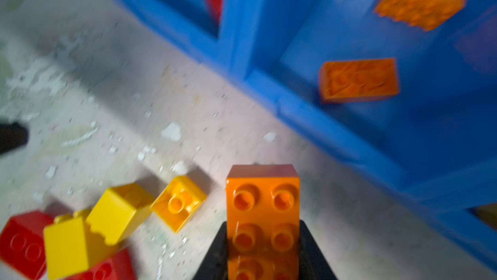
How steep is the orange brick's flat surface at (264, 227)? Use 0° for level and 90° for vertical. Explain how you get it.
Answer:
Normal (right, down, forward): (-0.02, 0.05, -1.00)
Up: (-0.07, -0.08, -0.99)
Result: 8 degrees
